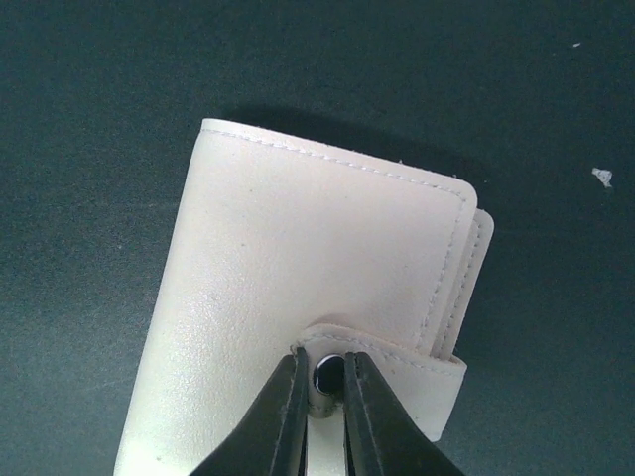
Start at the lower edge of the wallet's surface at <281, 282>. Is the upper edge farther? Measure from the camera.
no
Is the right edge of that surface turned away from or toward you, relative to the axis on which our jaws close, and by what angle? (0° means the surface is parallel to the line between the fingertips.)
1° toward
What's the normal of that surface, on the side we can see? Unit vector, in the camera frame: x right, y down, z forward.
(-0.02, 0.07, -1.00)
